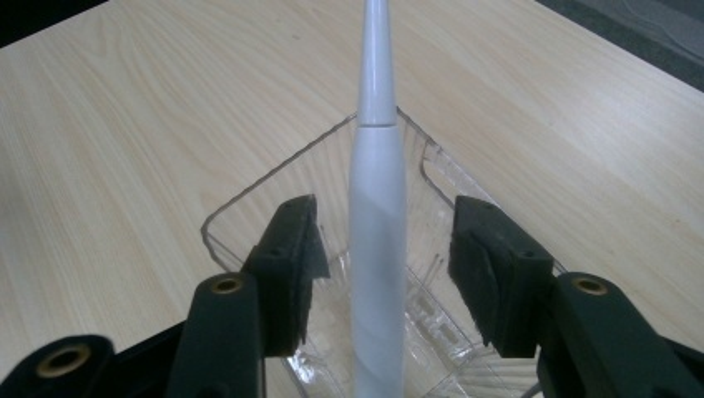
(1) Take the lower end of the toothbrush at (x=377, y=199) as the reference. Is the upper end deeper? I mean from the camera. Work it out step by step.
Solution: Ends: upper (x=377, y=0); lower (x=376, y=397)
Axis, lower to upper (right, down, forward): [-0.01, -0.99, -0.17]
Result: nope
